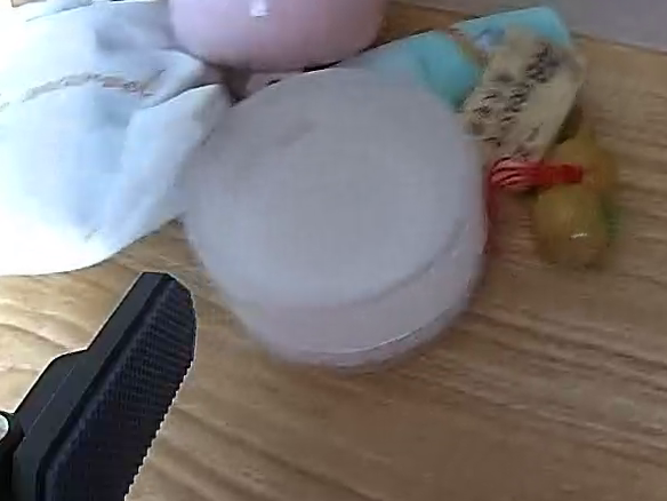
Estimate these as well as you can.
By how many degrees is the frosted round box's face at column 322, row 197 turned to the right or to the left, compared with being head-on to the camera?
15 deg left.
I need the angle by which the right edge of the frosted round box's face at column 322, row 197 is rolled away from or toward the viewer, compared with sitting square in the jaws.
5 deg toward.
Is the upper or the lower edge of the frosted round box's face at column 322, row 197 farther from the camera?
Upper.
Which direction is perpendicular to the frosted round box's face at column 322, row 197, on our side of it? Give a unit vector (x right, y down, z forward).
x=-0.21, y=-0.50, z=-0.84
